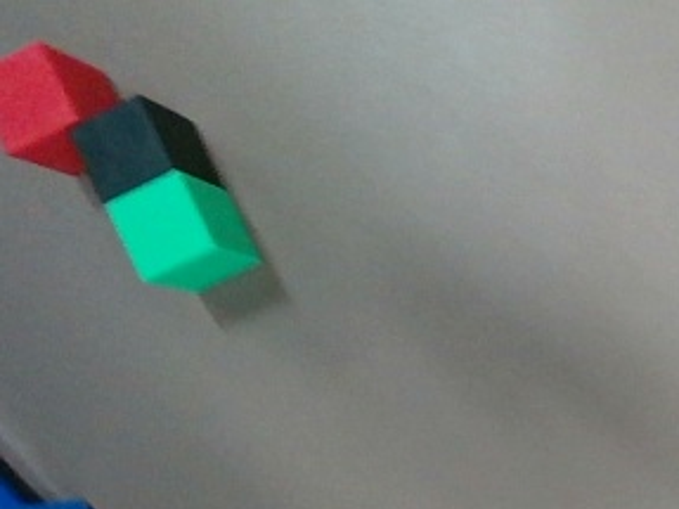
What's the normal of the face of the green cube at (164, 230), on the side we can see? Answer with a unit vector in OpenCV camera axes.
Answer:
[-0.39, -0.13, -0.91]
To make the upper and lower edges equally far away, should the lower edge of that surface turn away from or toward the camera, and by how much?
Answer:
Turn it 9 degrees away from the camera
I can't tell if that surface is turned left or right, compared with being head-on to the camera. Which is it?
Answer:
Left
